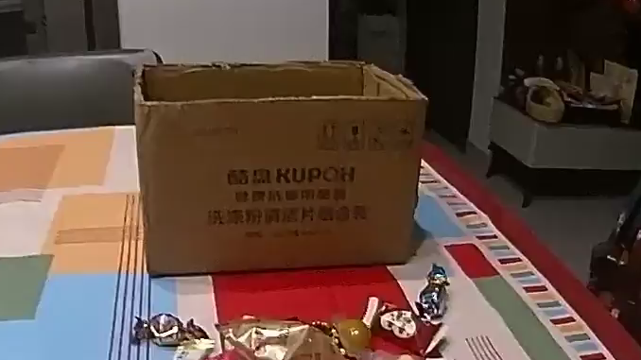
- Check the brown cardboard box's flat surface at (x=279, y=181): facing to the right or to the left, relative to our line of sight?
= Right
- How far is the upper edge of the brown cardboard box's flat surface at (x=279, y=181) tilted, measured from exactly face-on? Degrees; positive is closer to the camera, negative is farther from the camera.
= 24
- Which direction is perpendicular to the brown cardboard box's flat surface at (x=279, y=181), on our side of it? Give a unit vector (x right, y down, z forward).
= x=0.25, y=0.40, z=-0.88
